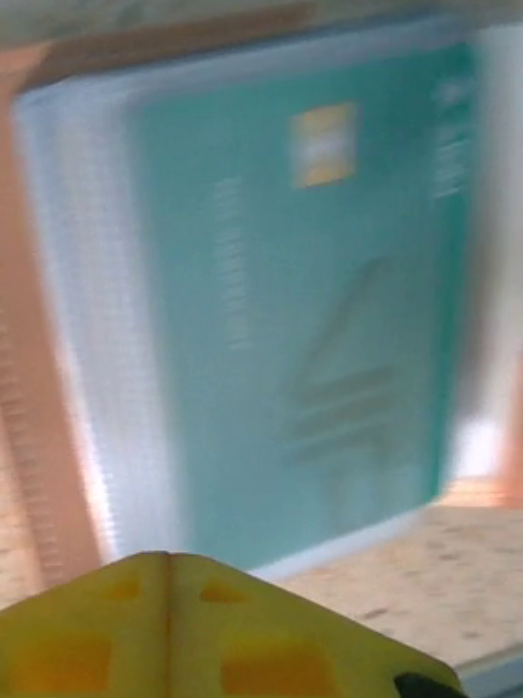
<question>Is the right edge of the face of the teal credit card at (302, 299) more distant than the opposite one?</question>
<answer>yes</answer>
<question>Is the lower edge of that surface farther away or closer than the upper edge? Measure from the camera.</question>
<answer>farther away</answer>
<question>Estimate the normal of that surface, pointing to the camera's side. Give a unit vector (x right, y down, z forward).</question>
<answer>(0.44, 0.41, -0.80)</answer>
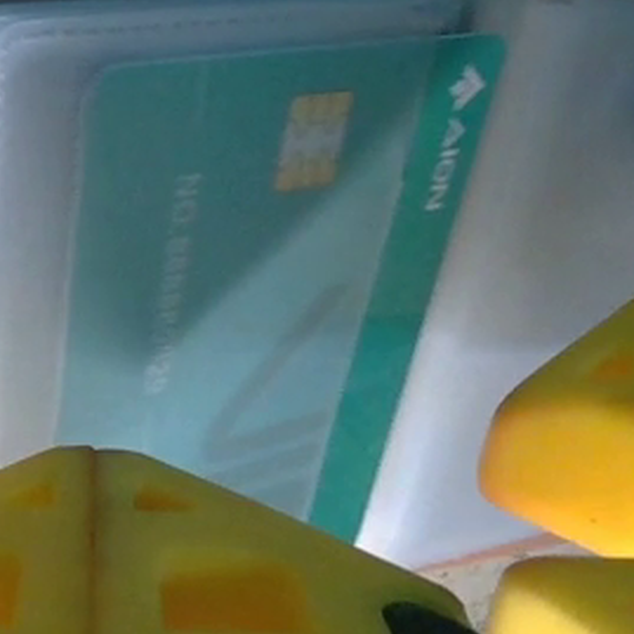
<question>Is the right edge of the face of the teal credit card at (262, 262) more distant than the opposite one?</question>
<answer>yes</answer>
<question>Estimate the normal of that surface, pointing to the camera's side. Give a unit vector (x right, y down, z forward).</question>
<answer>(0.63, 0.50, -0.60)</answer>
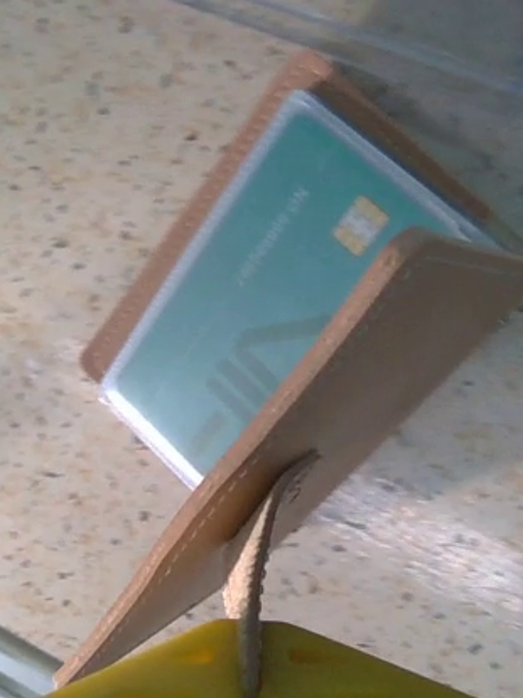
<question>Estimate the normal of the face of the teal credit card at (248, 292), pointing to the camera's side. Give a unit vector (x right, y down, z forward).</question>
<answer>(-0.40, 0.09, -0.91)</answer>
